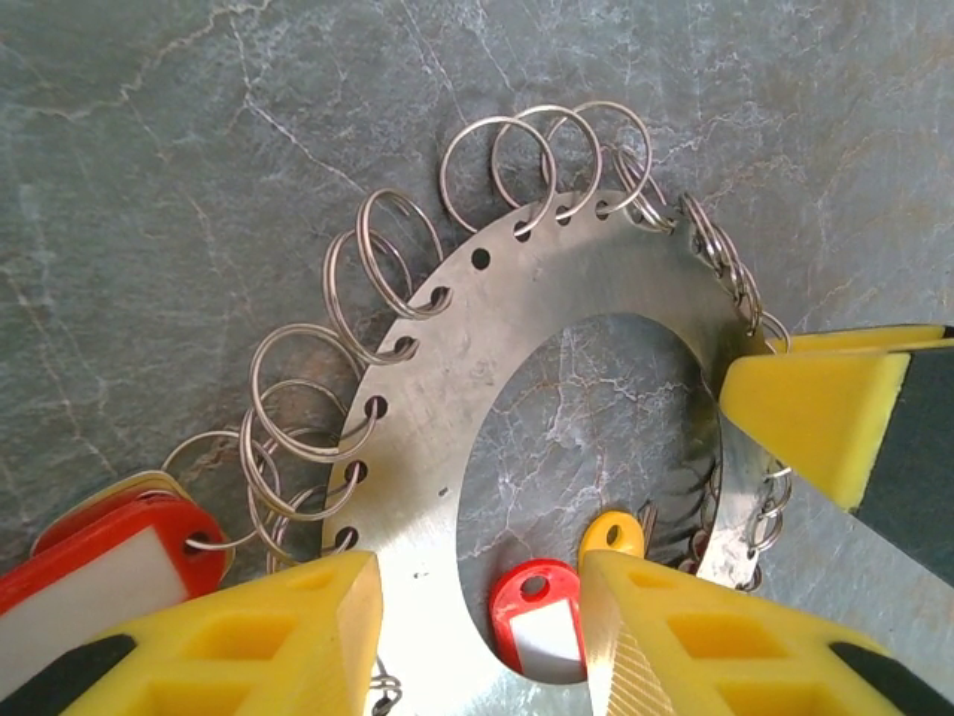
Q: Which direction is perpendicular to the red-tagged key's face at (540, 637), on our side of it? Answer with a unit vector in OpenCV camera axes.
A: x=0.57, y=0.13, z=-0.81
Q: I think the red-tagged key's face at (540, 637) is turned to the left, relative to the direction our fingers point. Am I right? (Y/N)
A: N
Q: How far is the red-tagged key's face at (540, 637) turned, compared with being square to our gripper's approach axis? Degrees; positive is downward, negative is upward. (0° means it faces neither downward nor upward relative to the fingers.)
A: -16
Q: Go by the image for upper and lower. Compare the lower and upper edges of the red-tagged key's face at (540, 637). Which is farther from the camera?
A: the lower edge
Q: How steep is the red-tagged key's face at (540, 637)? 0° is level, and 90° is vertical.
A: 5°
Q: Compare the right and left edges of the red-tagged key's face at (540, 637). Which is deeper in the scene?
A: the right edge
